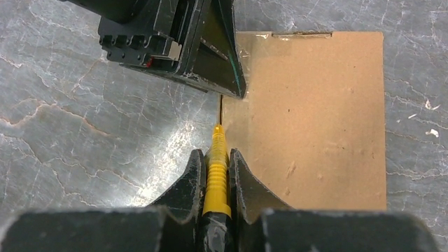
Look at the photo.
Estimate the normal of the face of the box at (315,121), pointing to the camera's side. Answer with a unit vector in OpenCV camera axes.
(-0.09, -0.11, -0.99)
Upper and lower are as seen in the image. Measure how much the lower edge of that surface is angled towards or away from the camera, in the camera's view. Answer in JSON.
{"direction": "towards", "degrees": 8}
